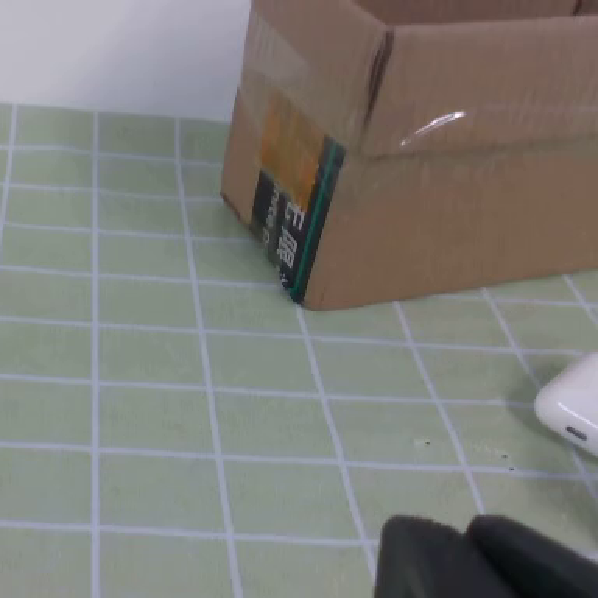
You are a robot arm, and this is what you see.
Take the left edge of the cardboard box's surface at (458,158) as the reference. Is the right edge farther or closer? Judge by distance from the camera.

farther

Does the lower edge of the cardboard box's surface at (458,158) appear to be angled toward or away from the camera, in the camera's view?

away

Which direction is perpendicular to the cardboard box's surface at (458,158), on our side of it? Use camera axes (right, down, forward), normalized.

(0.45, 0.59, -0.67)

